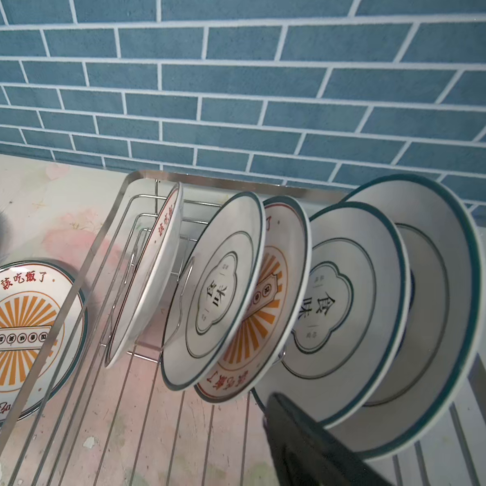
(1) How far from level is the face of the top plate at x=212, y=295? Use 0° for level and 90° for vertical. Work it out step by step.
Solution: Normal (right, down, forward): [-0.81, -0.42, -0.41]
Up: [0.19, -0.64, -0.75]
Result: 65 deg
